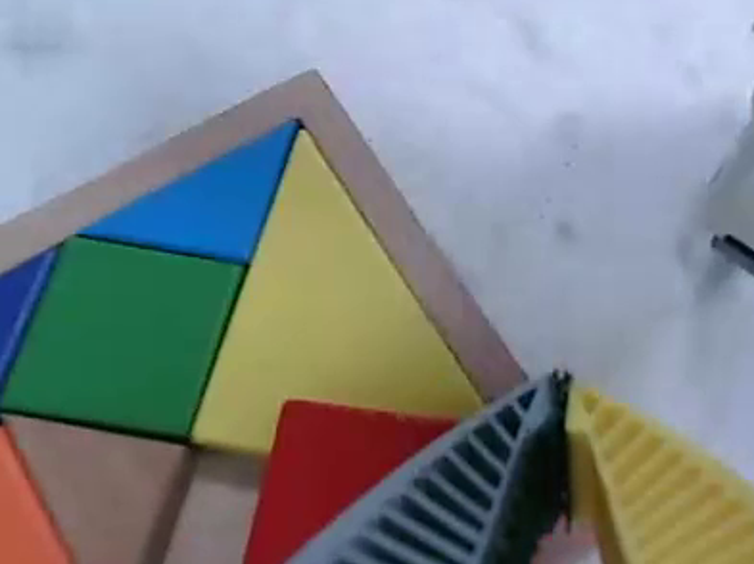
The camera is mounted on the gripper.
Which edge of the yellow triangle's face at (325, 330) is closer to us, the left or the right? right
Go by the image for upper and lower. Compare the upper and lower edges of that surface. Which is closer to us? lower
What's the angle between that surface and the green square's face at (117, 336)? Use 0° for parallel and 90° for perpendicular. 3 degrees
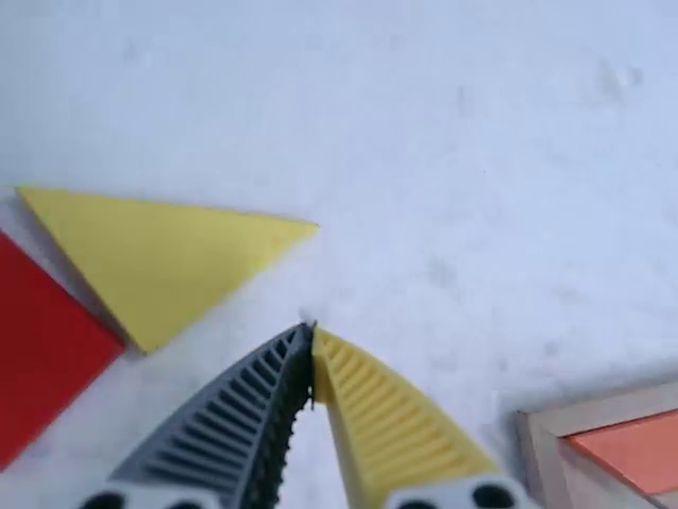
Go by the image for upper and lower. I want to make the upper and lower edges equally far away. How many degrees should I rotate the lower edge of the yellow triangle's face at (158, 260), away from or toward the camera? turn it away from the camera by 11 degrees
